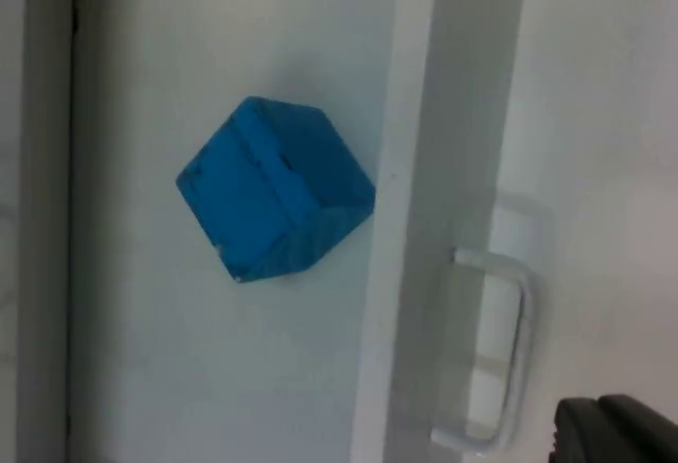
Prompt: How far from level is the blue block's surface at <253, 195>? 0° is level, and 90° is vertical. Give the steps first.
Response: Normal (right, down, forward): x=-0.52, y=0.02, z=-0.85
Up: x=-0.63, y=-0.01, z=-0.78
Result: 8°

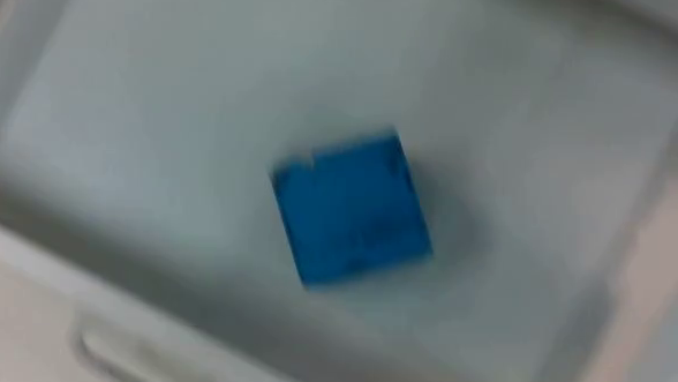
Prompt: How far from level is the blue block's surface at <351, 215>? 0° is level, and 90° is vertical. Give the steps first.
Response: Normal (right, down, forward): x=-0.05, y=-0.20, z=-0.98
Up: x=0.02, y=-0.27, z=-0.96
Result: 5°

